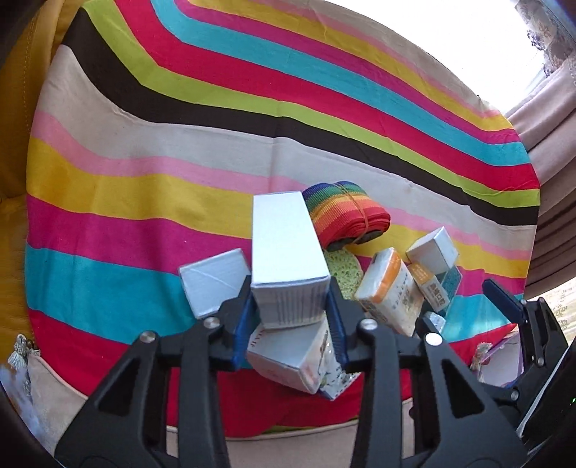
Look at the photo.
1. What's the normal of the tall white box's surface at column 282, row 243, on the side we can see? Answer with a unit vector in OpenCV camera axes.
[-0.05, -0.76, -0.65]
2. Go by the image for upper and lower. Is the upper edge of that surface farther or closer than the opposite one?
Farther
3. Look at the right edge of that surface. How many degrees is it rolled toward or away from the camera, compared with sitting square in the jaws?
3° toward the camera
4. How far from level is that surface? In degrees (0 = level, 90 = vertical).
32°
